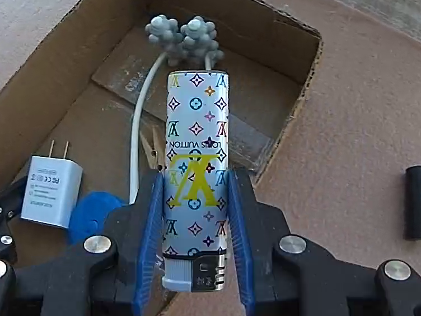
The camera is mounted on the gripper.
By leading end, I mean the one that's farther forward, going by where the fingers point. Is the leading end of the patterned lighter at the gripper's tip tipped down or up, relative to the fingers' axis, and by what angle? 60 degrees up.
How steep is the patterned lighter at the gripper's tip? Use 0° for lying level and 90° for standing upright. 13 degrees.
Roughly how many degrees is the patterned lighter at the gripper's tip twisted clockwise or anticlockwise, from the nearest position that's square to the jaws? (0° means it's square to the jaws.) 3 degrees clockwise.
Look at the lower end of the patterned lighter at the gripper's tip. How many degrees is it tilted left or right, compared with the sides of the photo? 2 degrees left.
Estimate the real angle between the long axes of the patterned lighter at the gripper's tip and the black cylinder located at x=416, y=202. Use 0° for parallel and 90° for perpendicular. 12 degrees.
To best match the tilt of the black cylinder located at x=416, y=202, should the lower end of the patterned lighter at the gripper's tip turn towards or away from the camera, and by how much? Turn it 11 degrees towards the camera.
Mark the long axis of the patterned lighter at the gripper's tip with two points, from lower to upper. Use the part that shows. x=191, y=291 and x=200, y=70
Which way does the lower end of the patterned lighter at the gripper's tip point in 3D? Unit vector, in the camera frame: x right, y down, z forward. x=-0.03, y=1.00, z=-0.07
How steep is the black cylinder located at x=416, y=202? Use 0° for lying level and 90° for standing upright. 1 degree.
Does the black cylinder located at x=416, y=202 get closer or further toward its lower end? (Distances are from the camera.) Closer.
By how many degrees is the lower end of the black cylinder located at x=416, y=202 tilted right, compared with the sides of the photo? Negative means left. 1
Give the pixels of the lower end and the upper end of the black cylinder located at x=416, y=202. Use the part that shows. x=416, y=240 and x=415, y=165
